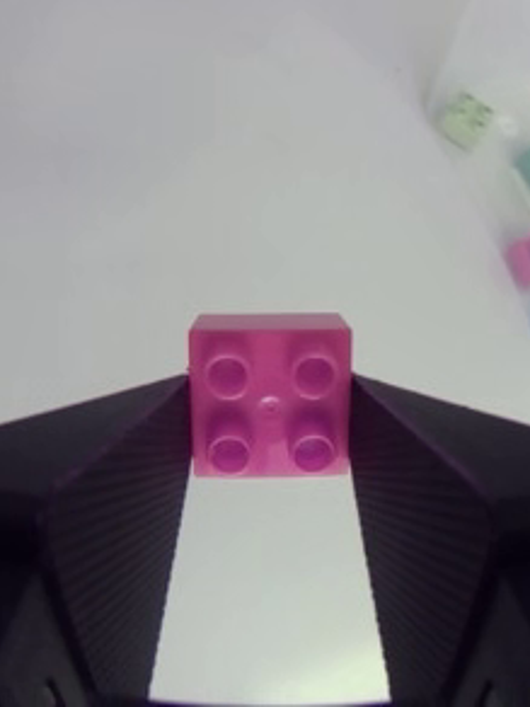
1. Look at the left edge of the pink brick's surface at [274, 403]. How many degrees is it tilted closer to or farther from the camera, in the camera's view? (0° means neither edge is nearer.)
2° closer
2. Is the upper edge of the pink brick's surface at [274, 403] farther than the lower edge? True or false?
false
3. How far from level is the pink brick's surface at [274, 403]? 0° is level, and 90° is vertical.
21°
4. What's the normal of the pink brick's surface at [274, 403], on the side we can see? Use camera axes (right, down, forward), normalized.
(0.02, 0.17, -0.98)
